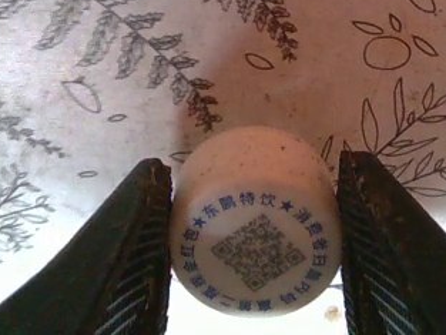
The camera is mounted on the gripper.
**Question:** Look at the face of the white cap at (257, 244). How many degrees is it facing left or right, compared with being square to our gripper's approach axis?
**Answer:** 0 deg

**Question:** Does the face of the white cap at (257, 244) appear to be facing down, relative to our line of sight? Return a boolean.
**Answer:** True

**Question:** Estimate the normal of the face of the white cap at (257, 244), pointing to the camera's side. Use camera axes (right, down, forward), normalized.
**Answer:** (-0.03, 0.56, -0.83)

